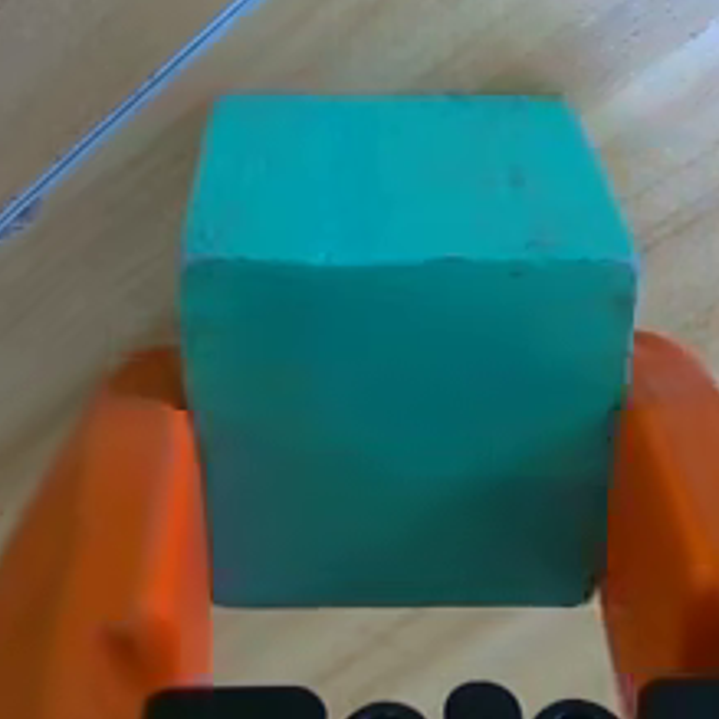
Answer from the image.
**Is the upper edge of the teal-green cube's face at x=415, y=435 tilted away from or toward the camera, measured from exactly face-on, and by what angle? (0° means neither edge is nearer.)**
35 deg toward

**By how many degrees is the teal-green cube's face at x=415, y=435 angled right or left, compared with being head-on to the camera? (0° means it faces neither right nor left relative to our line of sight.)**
3 deg right

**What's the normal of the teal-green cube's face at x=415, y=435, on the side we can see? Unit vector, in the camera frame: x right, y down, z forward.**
(0.00, 0.53, -0.85)

